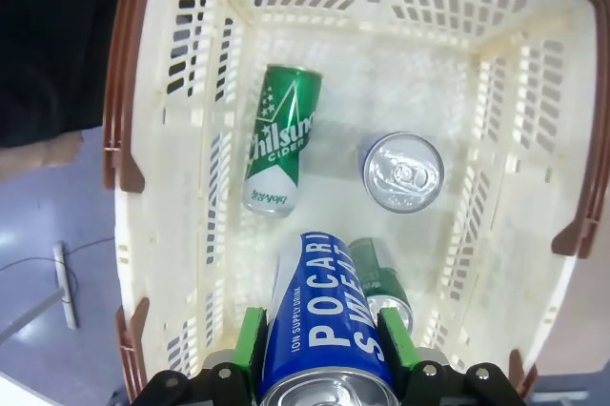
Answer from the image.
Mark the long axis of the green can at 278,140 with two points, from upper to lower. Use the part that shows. 292,66 and 265,215
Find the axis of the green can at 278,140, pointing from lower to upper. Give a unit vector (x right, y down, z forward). (0.19, -0.96, -0.23)
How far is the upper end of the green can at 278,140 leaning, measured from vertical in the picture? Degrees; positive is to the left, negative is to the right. -10
